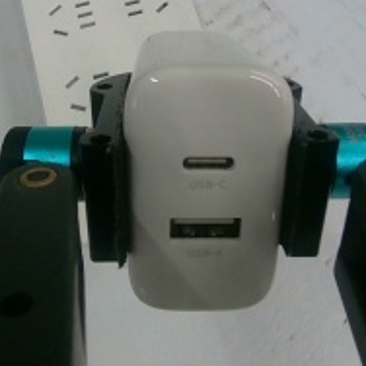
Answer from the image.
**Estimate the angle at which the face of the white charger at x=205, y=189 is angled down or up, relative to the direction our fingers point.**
2 degrees down

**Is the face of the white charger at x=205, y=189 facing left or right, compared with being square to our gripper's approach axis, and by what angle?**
1 degree left

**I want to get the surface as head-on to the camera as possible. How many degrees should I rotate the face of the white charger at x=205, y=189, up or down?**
turn it 28 degrees up

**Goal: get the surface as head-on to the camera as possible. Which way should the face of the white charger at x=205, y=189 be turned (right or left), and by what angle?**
turn it 6 degrees left

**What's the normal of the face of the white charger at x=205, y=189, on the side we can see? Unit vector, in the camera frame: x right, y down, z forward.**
[0.05, 0.46, -0.89]

